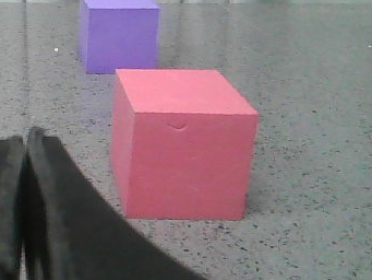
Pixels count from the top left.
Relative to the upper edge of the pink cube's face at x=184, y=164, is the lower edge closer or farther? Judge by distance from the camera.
Farther

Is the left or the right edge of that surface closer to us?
Left

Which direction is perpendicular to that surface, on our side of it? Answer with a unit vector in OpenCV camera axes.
x=0.22, y=0.48, z=-0.85

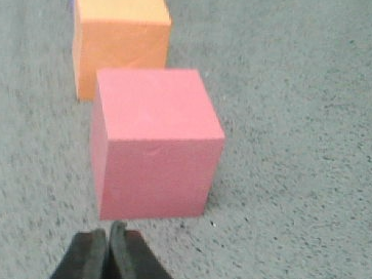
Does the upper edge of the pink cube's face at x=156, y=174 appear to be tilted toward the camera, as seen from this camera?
Yes

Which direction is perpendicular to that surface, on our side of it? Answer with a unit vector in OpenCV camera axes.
x=0.19, y=0.67, z=-0.72

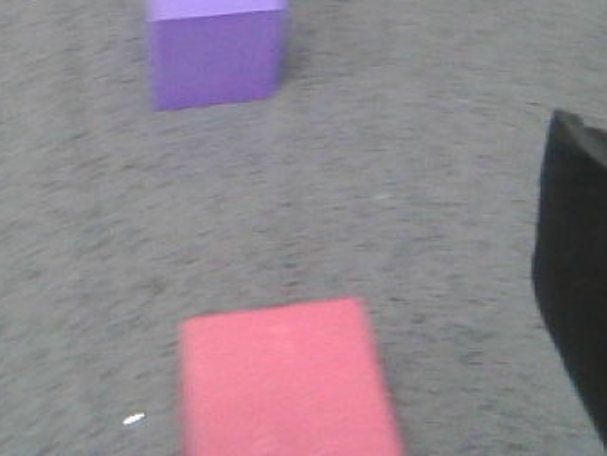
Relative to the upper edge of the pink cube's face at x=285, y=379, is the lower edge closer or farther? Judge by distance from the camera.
Closer

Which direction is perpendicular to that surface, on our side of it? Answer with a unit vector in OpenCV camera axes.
x=0.07, y=-0.57, z=-0.82

